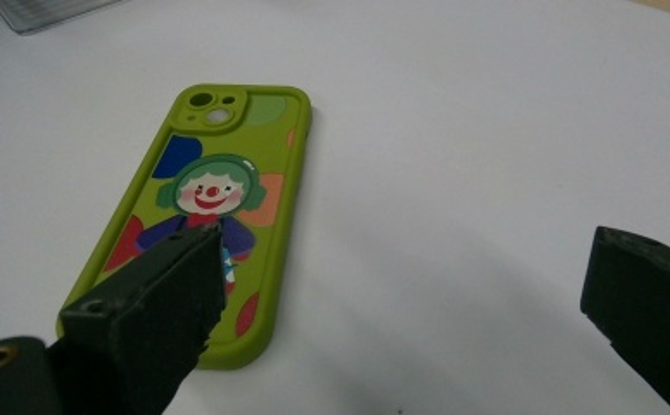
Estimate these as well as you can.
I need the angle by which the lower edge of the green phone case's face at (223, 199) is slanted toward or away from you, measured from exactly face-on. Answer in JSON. {"direction": "toward", "degrees": 40}
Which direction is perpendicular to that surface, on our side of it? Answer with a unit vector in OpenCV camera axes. [-0.06, -0.60, -0.79]
